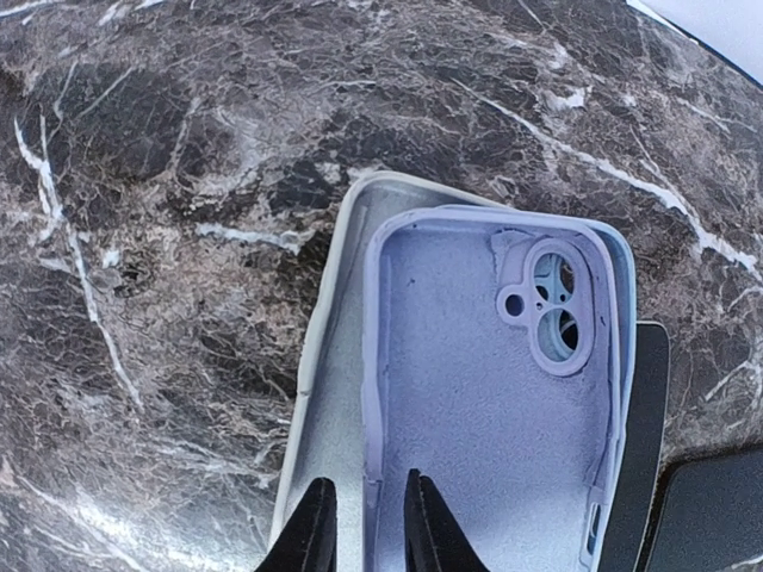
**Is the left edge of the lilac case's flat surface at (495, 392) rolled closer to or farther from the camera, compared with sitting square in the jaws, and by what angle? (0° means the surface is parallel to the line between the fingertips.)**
Closer by 6 degrees.

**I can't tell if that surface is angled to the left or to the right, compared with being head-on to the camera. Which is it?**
Right.

